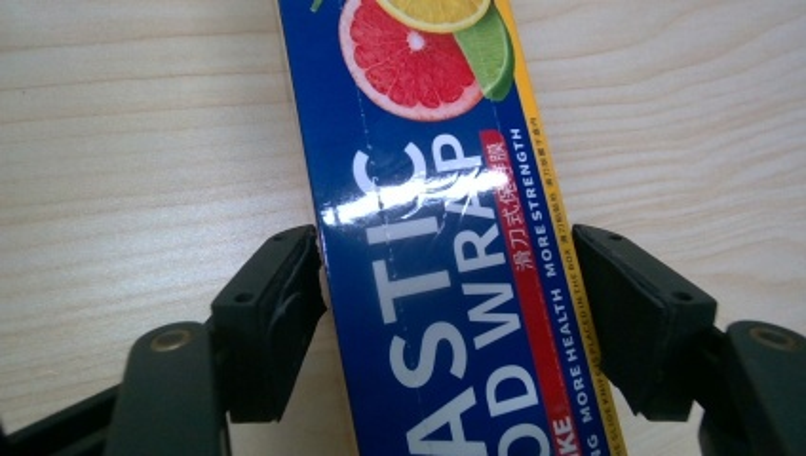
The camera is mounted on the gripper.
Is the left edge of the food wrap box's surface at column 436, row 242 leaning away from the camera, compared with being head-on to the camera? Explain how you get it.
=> Normal (right, down, forward): (0.19, -0.21, -0.96)
Result: No.
